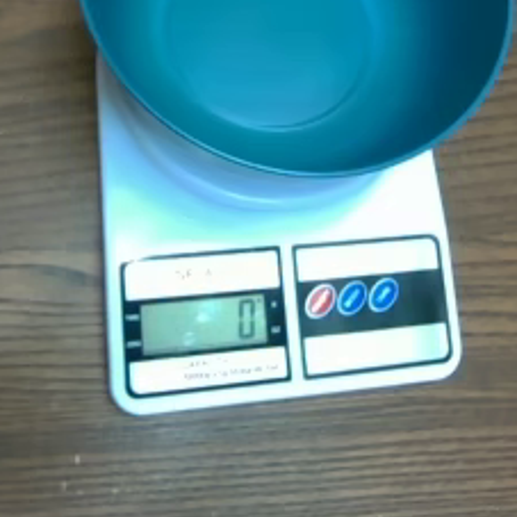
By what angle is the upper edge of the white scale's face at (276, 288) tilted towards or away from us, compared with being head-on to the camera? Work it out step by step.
Normal (right, down, forward): x=0.20, y=-0.04, z=-0.98
Result: 0°.
